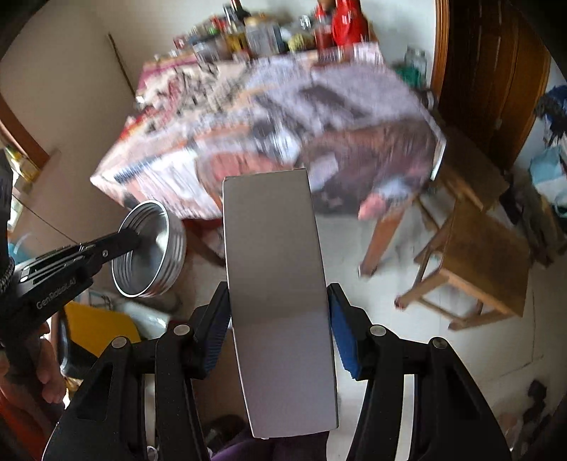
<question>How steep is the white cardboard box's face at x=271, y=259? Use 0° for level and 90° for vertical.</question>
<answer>15°</answer>
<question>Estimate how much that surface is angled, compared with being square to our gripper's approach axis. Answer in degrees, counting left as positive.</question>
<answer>1</answer>
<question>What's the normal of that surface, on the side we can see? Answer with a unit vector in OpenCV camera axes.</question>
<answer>[0.02, -0.34, -0.94]</answer>
